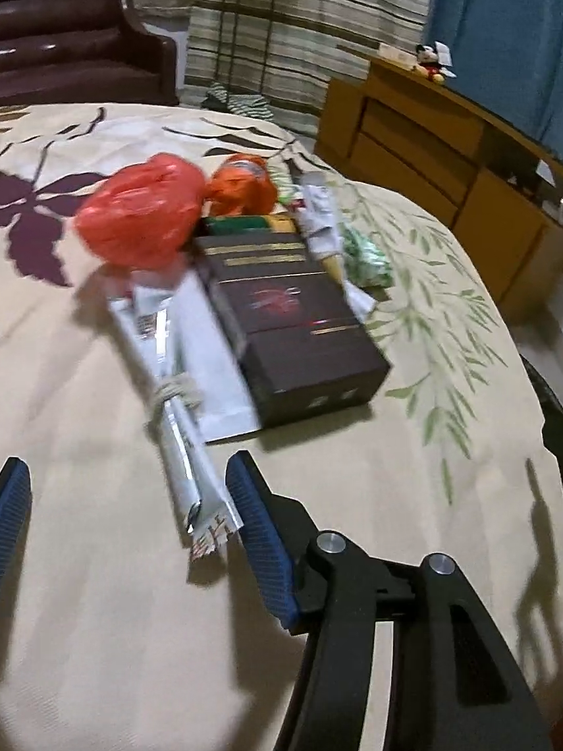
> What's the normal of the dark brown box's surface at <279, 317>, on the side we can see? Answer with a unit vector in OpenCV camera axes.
[0.31, -0.58, -0.75]
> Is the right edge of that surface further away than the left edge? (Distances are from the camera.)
yes
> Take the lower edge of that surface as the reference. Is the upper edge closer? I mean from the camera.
no
